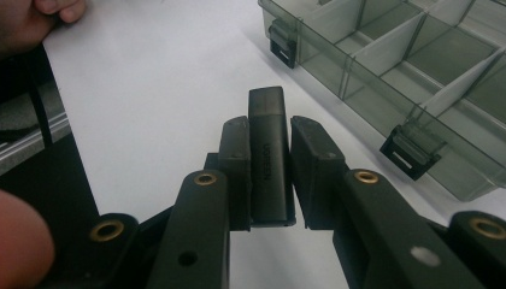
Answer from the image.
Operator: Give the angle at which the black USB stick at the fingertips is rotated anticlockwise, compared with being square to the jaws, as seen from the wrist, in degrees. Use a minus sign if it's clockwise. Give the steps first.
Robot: Ends: upper (265, 88); lower (274, 226)
Axis, lower to upper (right, down, forward): [-0.03, -0.89, 0.46]
Fingers: [-0.01, -0.30, 0.96]
Result: 2
